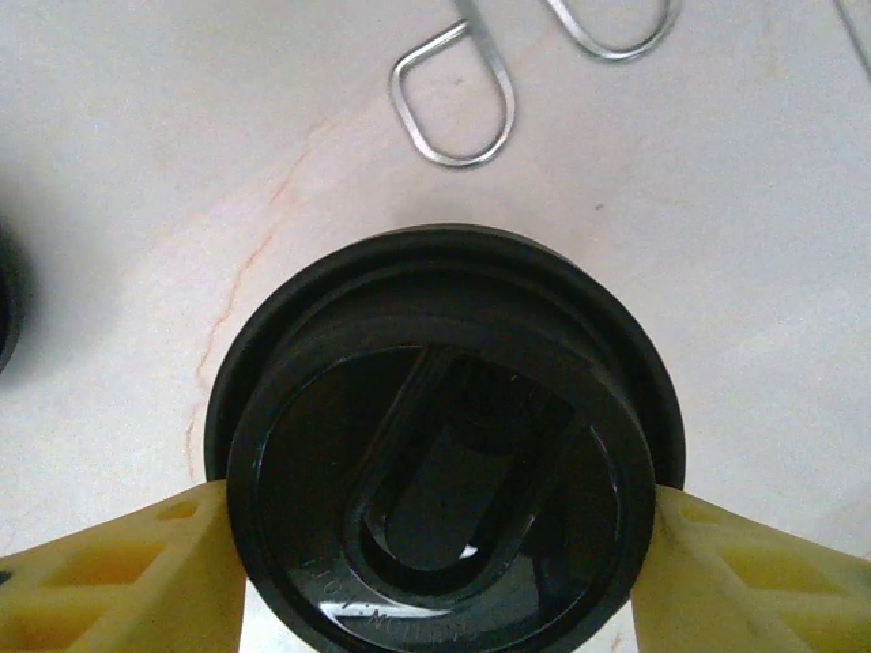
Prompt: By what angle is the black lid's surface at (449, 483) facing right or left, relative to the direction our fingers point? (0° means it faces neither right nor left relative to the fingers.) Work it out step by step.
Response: Normal (right, down, forward): (-0.06, 0.24, -0.97)
Fingers: (0.01, -0.45, 0.89)
Result: Left by 3 degrees

